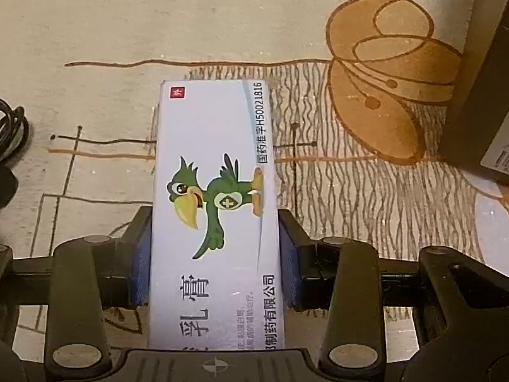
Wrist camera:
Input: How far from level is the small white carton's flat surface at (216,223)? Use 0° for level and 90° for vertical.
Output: 6°
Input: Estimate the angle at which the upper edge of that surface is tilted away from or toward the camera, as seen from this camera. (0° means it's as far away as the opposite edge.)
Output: 18° away from the camera
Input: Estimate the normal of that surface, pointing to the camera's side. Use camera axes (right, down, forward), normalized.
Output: [0.03, -0.38, -0.93]
